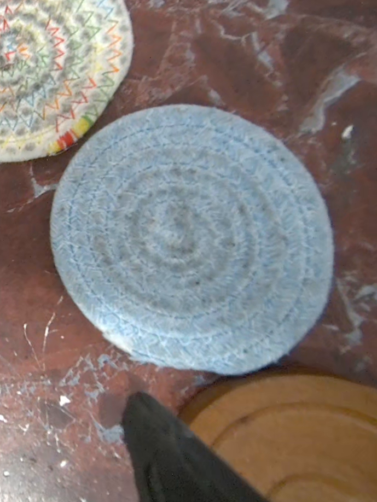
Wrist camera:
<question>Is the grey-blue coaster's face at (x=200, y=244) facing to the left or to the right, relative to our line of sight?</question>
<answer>Right.</answer>
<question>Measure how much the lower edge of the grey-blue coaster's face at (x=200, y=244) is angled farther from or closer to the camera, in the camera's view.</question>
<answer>1 degree closer.</answer>
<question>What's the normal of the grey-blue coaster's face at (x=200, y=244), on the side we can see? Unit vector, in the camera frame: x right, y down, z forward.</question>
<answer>x=0.31, y=-0.01, z=-0.95</answer>
